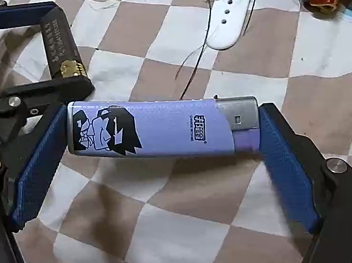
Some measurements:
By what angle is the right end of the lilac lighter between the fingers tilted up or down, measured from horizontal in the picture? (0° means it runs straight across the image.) Up by 1°
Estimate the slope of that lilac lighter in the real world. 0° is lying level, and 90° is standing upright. 21°
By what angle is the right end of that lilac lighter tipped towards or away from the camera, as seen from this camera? Towards the camera by 3°
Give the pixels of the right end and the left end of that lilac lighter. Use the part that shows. (260, 124) and (66, 129)
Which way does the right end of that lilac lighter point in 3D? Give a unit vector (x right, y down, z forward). x=1.00, y=-0.03, z=0.00
